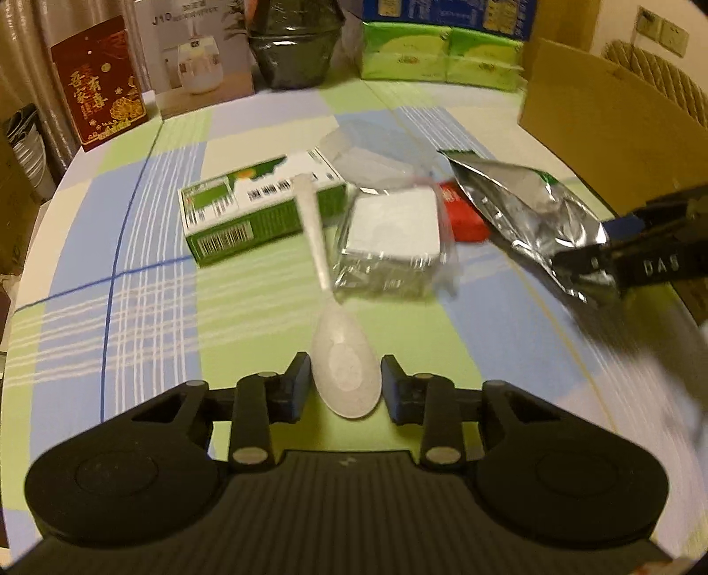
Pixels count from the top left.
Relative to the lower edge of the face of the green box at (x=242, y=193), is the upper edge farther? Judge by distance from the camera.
yes
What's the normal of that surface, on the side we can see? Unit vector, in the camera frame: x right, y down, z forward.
(0.04, -0.55, -0.84)
